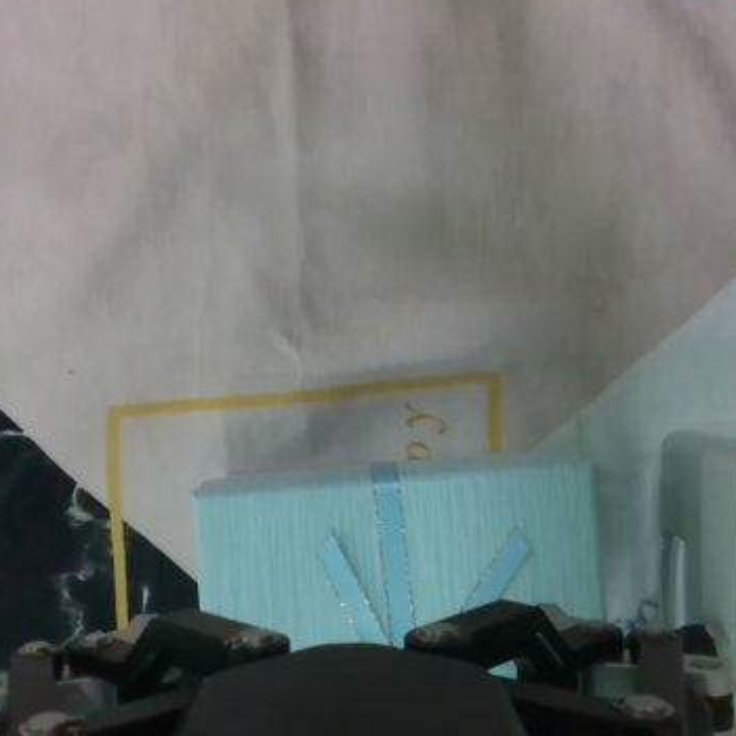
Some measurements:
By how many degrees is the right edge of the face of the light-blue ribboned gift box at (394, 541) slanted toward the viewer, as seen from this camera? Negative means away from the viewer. -2
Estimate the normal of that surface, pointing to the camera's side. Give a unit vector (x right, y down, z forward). [0.00, 0.02, -1.00]
